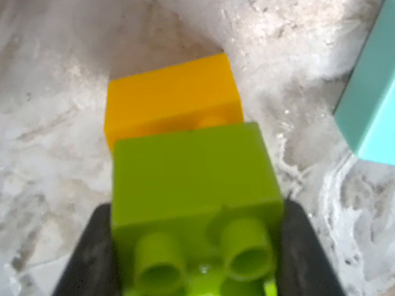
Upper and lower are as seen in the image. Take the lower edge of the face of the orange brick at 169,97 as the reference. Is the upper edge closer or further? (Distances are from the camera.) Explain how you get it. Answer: Normal (right, down, forward): x=-0.18, y=-0.67, z=-0.72
Result: further
